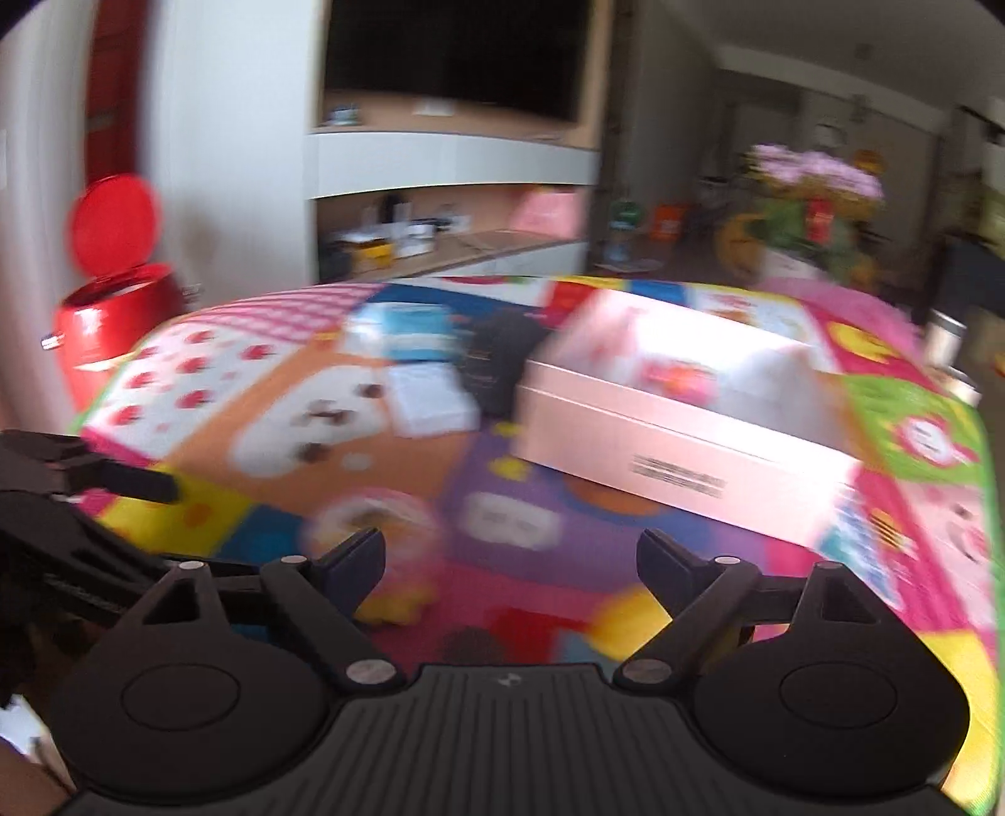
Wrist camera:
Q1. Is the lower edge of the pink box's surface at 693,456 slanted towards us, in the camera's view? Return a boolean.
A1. false

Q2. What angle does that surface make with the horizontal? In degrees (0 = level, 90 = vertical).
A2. 86 deg

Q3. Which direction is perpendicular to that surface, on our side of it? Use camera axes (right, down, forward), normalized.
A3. x=-0.40, y=0.40, z=-0.82

